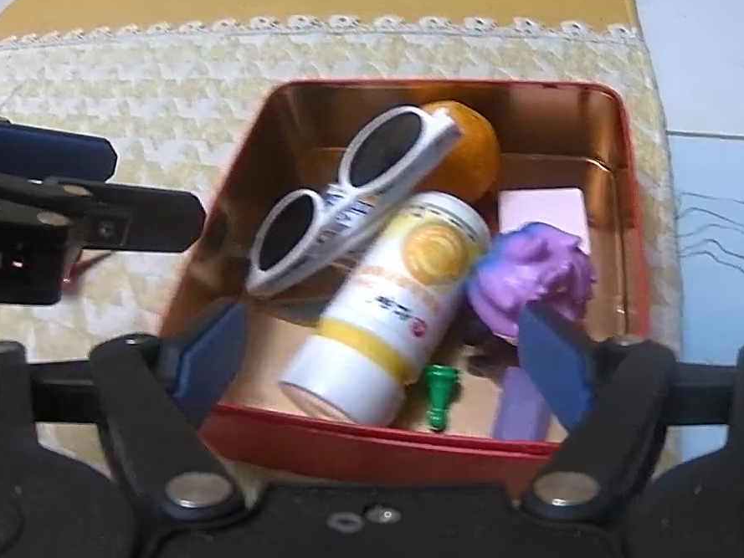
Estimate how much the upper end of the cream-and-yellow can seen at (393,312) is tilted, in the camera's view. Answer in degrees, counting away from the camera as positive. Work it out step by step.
Ends: upper (459,199); lower (325,424)
Axis, lower to upper (right, down, forward): (0.48, -0.77, 0.41)
Result: 24

